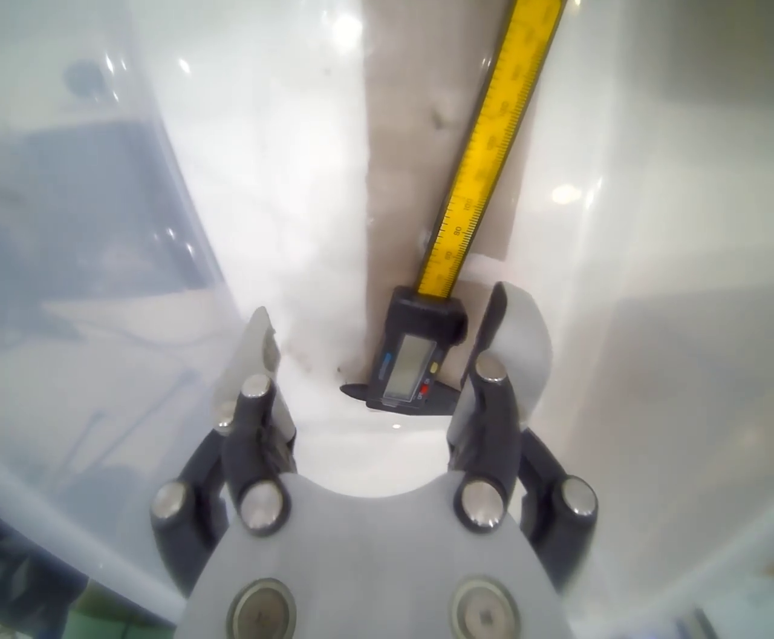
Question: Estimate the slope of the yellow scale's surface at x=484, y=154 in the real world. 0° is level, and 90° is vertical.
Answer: 5 degrees.

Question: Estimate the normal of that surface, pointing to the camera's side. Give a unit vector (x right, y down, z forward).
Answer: x=-0.09, y=0.49, z=-0.87

